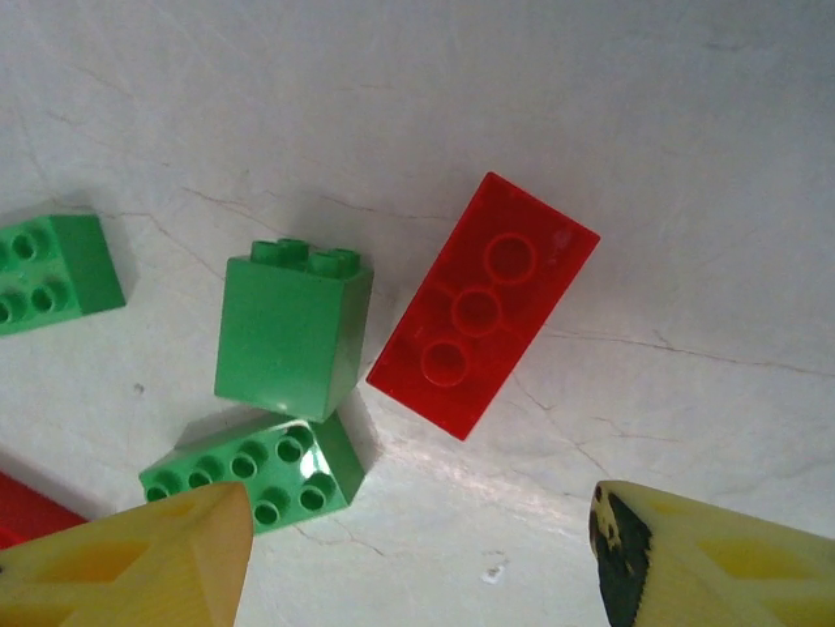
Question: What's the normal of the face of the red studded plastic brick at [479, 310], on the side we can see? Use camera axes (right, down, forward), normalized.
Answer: [-0.13, 0.21, -0.97]

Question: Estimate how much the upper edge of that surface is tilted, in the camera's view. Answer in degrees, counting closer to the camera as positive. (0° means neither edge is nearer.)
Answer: 12

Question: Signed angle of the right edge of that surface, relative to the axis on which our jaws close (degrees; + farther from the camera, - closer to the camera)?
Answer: -7

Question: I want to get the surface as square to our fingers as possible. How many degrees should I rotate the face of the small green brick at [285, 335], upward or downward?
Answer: Turn it downward by 17°

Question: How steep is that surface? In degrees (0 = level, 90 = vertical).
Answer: 3°

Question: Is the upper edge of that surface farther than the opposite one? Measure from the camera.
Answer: No

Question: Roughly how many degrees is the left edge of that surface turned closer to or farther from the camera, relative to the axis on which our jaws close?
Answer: Farther from the camera by 6°

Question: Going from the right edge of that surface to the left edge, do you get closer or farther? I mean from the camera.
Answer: Farther

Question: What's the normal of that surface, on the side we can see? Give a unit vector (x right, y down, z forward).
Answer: [-0.10, 0.15, -0.98]

